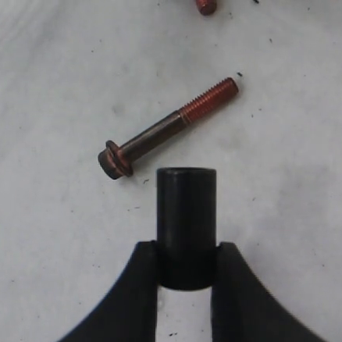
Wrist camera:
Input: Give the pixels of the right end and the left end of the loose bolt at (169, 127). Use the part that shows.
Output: (236, 84) and (102, 168)
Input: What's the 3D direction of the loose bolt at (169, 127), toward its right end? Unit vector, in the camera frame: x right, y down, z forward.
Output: x=0.85, y=-0.52, z=-0.08
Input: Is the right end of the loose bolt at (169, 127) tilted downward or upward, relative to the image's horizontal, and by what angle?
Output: 32 degrees up
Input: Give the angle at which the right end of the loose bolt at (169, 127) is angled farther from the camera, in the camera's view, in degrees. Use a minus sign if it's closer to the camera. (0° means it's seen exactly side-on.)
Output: -1
